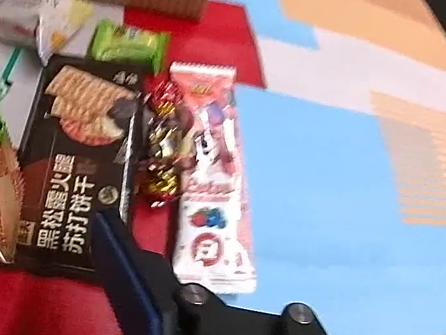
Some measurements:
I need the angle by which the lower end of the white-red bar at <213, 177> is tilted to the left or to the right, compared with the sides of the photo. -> 2° right
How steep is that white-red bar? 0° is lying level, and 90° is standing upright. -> 1°
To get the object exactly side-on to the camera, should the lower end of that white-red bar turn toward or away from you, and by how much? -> Turn it 32° away from me
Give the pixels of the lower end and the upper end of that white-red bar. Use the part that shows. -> <209, 296> and <202, 57>
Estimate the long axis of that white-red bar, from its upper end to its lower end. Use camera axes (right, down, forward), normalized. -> [0.07, 0.86, -0.50]
